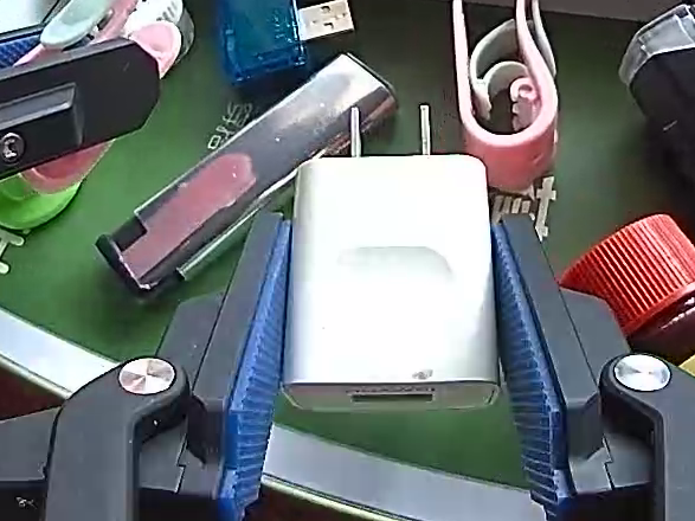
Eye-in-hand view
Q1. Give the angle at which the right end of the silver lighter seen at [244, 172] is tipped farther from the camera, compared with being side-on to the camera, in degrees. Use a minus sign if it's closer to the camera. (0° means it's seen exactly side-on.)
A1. 7

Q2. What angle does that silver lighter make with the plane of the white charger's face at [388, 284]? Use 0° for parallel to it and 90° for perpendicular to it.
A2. 2°

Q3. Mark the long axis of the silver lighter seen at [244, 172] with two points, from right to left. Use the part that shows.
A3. [368, 62] and [122, 282]

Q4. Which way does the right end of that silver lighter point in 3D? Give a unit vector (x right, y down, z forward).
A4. x=0.71, y=-0.69, z=0.14

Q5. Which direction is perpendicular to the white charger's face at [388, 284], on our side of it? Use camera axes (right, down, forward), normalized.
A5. x=-0.12, y=-0.34, z=-0.93

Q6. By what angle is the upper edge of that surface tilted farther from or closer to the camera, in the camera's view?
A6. farther from the camera by 18°

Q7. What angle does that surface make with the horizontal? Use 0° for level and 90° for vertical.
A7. 7°

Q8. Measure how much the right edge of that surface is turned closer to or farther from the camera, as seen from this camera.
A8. closer to the camera by 4°

